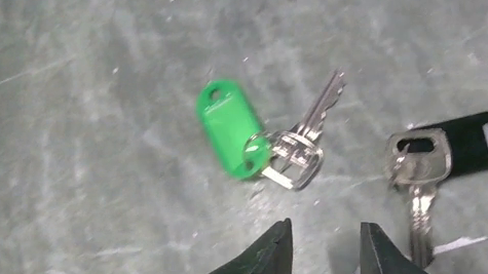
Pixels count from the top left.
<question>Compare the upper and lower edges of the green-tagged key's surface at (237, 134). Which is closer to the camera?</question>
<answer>Lower.</answer>
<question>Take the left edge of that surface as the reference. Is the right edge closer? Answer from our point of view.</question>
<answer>Yes.</answer>
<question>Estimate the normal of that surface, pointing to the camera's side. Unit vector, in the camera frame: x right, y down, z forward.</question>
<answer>[-0.43, -0.27, -0.86]</answer>
